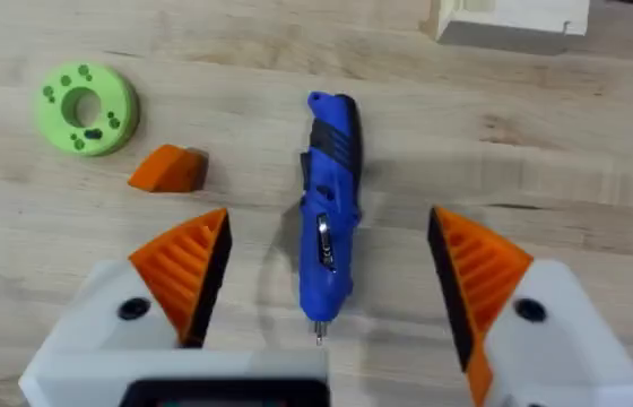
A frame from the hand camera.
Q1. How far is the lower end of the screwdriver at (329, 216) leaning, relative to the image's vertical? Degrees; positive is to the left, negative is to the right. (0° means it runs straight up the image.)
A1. 4

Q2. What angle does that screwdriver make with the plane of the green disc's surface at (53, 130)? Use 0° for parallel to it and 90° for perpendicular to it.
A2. 3°

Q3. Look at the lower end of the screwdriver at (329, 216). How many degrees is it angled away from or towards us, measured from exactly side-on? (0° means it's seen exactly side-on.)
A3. 0°

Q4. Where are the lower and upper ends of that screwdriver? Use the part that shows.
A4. (319, 344) and (338, 93)

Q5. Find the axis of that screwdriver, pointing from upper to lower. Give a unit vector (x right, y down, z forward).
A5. [-0.07, 1.00, -0.03]

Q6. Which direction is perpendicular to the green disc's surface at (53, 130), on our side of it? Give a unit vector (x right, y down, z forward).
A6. [-0.03, 0.02, -1.00]

